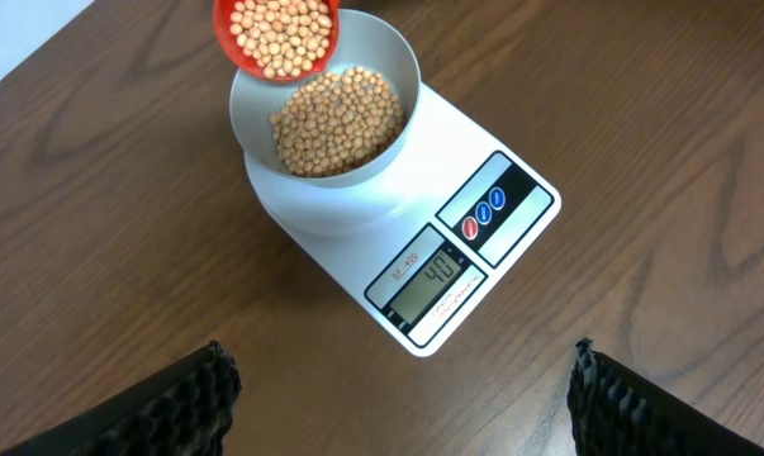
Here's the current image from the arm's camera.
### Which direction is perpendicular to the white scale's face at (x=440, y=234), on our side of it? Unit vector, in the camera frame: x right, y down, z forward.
[-0.06, -0.19, -0.98]

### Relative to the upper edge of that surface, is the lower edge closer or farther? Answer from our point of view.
Closer.

